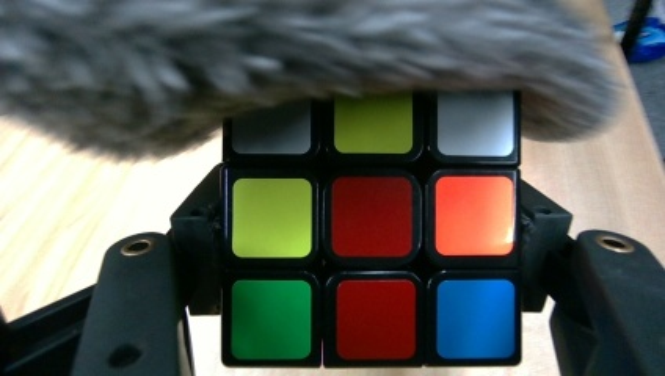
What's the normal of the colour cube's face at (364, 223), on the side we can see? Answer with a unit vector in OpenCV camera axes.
x=-0.01, y=0.02, z=-1.00

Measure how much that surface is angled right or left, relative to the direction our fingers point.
left by 1°

